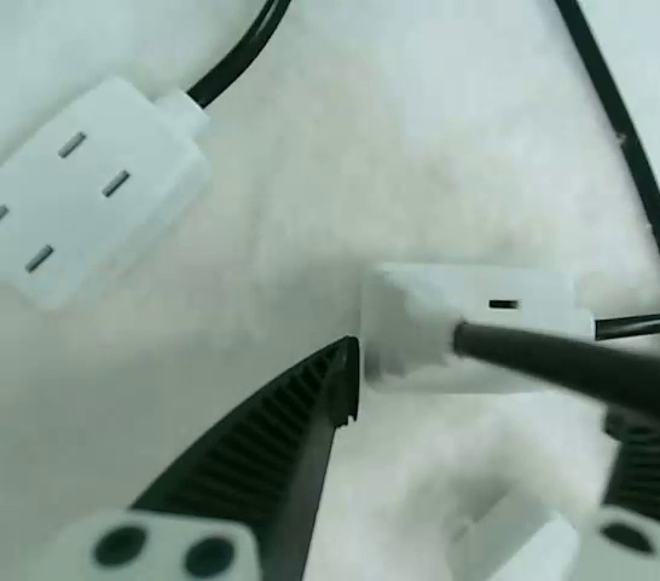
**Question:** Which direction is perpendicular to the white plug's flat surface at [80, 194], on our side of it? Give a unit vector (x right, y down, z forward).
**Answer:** x=0.02, y=-0.16, z=-0.99

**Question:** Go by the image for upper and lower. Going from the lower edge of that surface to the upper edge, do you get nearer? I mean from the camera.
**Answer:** no

